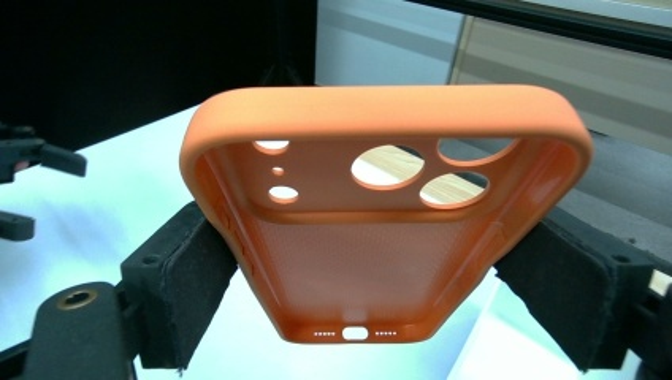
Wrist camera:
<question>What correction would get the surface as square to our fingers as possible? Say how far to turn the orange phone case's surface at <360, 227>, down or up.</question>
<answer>turn it 33° up</answer>
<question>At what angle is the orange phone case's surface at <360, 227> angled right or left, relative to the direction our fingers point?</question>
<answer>1° left</answer>
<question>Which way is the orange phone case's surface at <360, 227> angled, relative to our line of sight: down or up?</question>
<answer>down</answer>
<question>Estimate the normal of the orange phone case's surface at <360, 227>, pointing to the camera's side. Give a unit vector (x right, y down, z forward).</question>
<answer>(-0.01, 0.78, -0.63)</answer>
